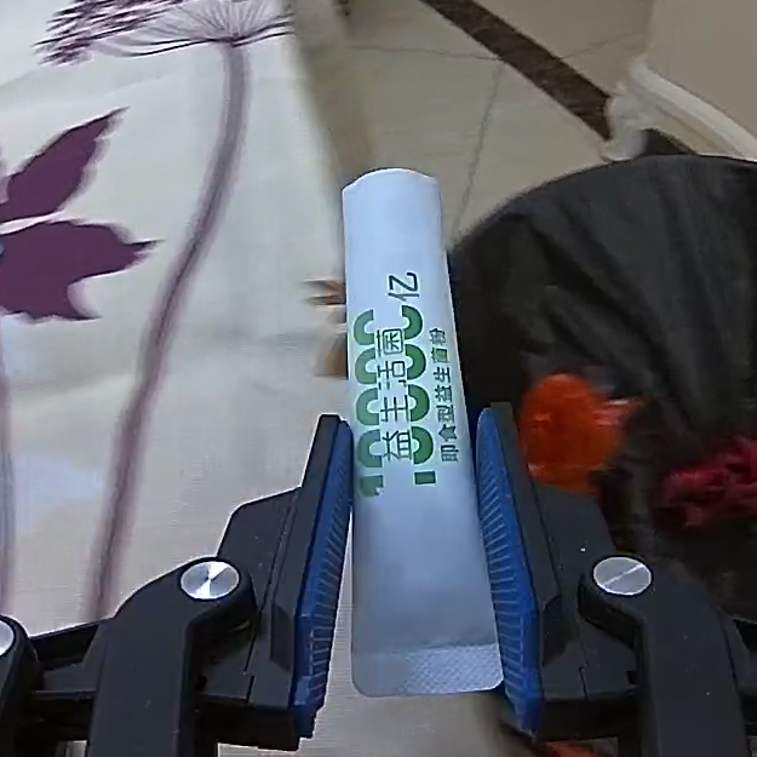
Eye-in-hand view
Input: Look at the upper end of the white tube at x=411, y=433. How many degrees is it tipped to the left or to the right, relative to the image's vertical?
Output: To the left by 4 degrees.
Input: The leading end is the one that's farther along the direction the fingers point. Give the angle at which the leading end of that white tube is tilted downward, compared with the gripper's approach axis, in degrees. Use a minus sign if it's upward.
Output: -39
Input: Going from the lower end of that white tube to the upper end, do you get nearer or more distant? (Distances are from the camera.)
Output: More distant.
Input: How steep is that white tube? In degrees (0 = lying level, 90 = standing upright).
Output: 6 degrees.
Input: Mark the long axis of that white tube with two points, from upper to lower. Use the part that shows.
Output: x=393, y=170 and x=430, y=694
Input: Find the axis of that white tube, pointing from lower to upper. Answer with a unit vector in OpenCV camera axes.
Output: x=-0.04, y=-0.90, z=0.44
